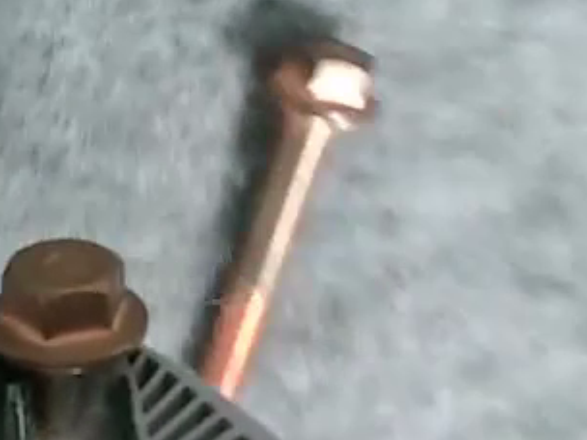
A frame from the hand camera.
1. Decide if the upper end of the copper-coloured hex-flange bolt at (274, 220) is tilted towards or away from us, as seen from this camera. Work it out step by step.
Ends: upper (335, 41); lower (215, 393)
Axis, lower to upper (right, down, forward): [0.29, -0.85, -0.44]
Result: towards
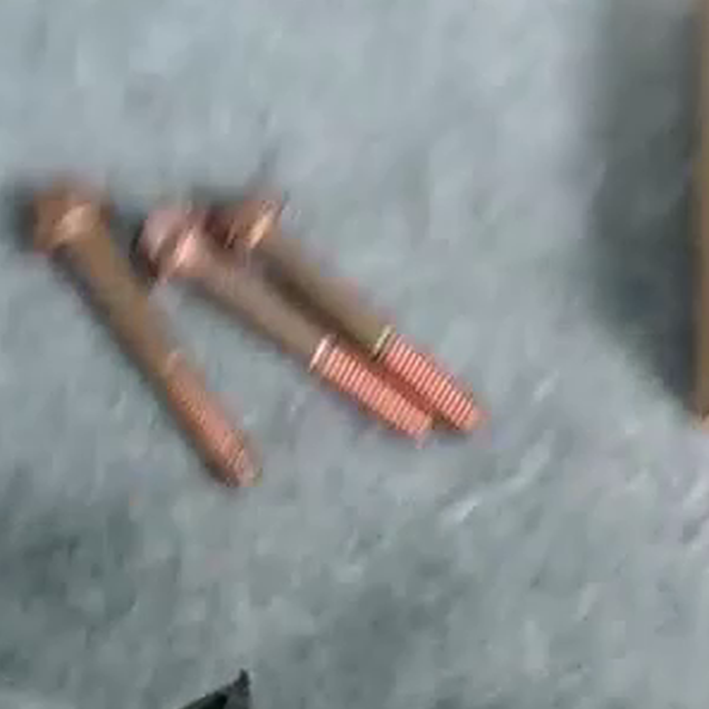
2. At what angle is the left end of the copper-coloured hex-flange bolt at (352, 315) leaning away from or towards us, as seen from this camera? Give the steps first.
Ends: left (222, 200); right (477, 425)
Axis, right to left (right, down, forward): [-0.76, -0.65, 0.03]
Result: away by 3 deg
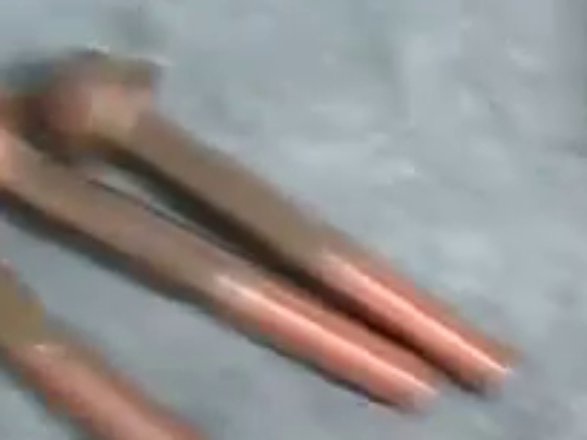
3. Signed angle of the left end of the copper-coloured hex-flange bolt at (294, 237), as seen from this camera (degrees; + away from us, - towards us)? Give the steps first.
Ends: left (53, 74); right (504, 377)
Axis, right to left (right, down, forward): [-0.80, -0.56, 0.23]
Result: 14
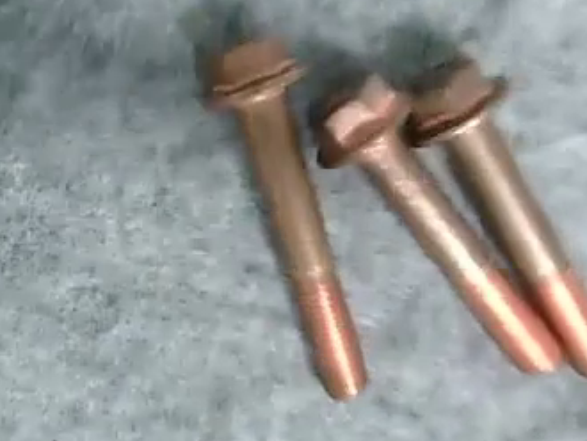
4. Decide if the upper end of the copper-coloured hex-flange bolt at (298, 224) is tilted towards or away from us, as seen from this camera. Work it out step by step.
Ends: upper (246, 43); lower (349, 398)
Axis, lower to upper (right, down, forward): [-0.29, -0.94, -0.20]
Result: towards
